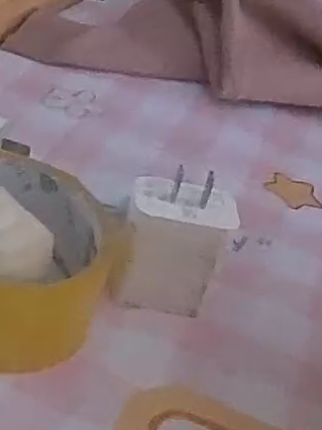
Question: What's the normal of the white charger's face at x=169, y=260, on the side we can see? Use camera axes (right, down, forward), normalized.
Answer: (0.03, 0.58, -0.81)

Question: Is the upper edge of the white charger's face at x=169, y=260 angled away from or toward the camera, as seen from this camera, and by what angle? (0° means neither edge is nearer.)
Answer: toward by 39 deg

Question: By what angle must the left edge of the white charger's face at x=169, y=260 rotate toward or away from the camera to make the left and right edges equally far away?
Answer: turn it away from the camera by 2 deg

